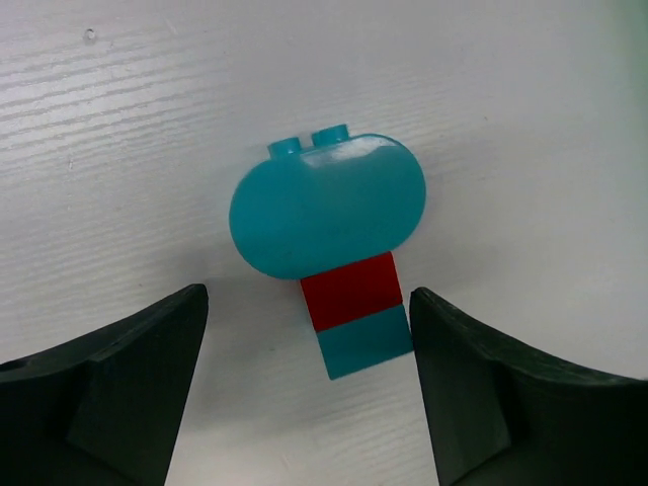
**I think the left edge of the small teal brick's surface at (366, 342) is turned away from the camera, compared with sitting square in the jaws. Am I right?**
No

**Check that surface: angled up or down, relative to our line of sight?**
Down

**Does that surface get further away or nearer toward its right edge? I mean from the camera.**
Further away

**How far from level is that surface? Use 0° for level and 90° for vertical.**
2°

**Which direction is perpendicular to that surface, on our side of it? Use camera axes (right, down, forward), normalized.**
(0.16, 0.23, -0.96)

